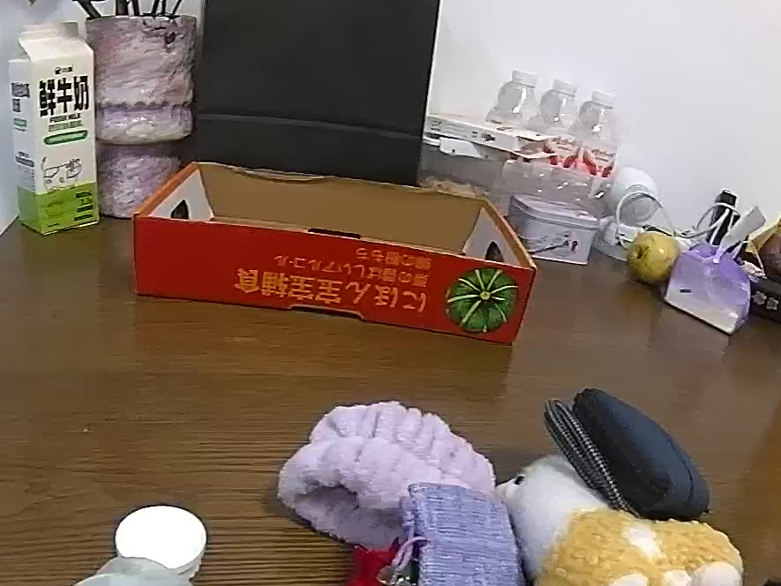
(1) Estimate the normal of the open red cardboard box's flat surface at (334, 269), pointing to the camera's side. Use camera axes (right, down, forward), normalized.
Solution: (0.03, 0.41, -0.91)
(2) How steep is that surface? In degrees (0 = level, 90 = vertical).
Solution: 88°.
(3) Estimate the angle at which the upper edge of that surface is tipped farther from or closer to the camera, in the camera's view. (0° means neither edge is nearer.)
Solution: Closer to the camera by 22°.
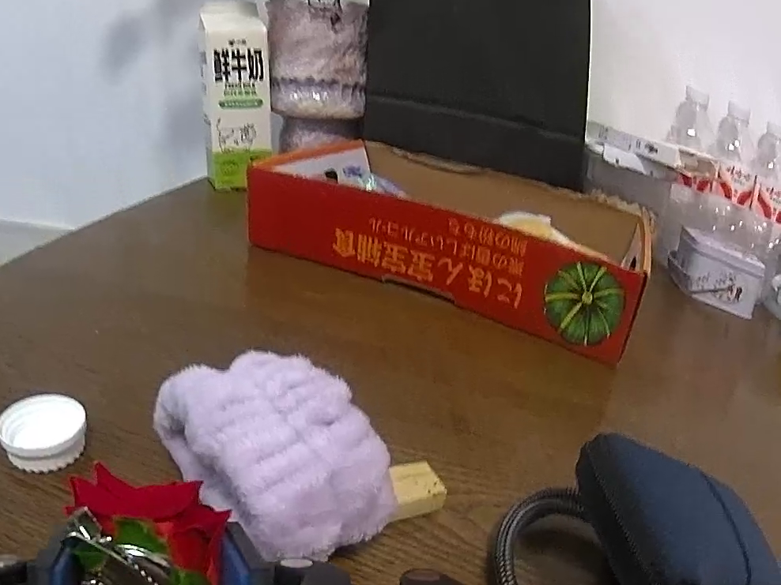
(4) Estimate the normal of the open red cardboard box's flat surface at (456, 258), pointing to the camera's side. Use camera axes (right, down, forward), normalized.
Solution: (-0.41, 0.33, -0.85)
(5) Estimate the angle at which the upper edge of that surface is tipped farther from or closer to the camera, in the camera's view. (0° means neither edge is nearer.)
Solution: Closer to the camera by 17°.
